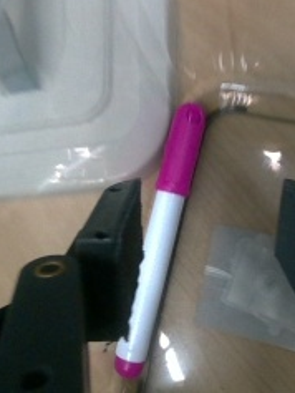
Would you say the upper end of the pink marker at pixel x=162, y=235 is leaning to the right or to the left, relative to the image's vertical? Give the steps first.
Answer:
Ends: upper x=190, y=102; lower x=131, y=381
Result: To the right
